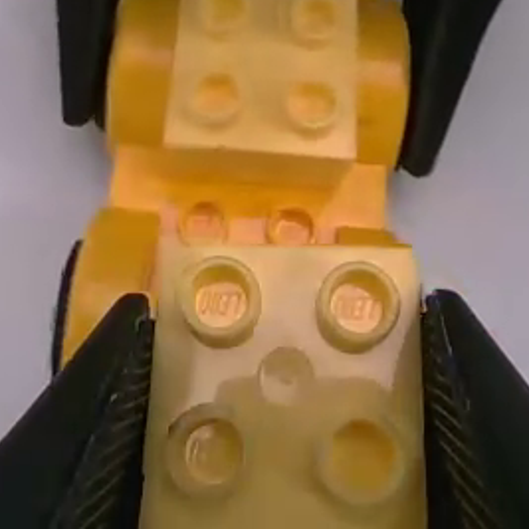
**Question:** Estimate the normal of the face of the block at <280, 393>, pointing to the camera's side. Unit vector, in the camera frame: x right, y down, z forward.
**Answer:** (-0.01, -0.22, -0.98)

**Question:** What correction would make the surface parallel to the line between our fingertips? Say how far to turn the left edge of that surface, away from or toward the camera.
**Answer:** 0 degrees

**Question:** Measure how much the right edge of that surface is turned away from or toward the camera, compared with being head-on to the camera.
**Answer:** away from the camera by 1 degree

